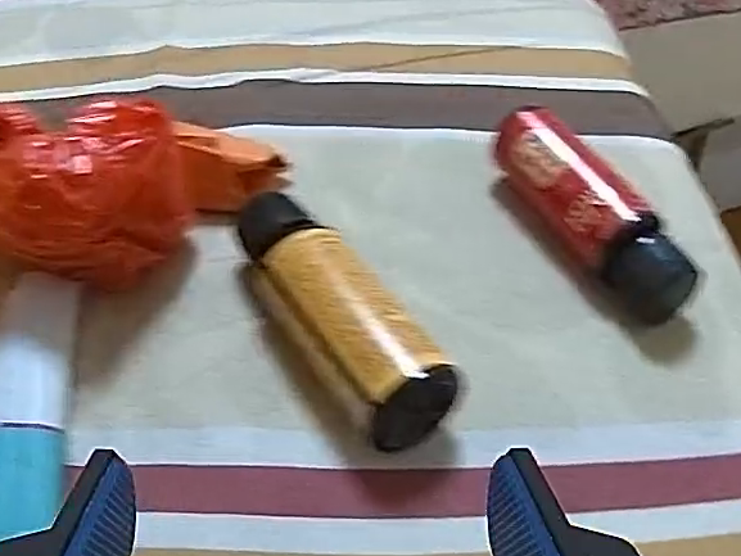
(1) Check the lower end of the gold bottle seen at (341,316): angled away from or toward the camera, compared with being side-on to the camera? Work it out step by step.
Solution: Ends: lower (440,428); upper (242,204)
Axis, upper to lower (right, down, forward): [0.55, 0.57, -0.61]
Result: Toward the camera.
